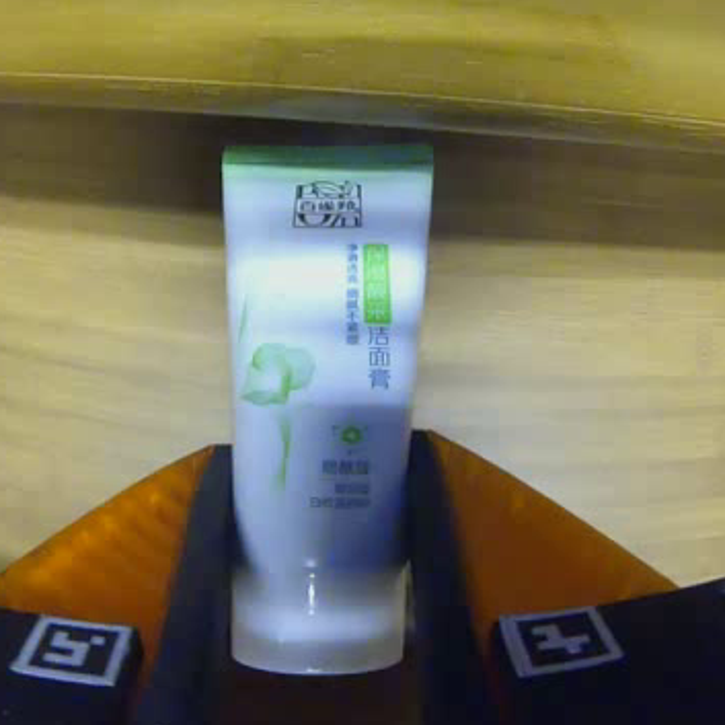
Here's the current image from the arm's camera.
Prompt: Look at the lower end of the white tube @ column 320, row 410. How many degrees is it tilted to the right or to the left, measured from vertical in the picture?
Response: 4° left

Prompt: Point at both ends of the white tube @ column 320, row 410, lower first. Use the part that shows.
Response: column 302, row 673 and column 336, row 141

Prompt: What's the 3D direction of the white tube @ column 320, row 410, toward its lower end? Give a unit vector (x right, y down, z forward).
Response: (-0.05, 1.00, 0.07)

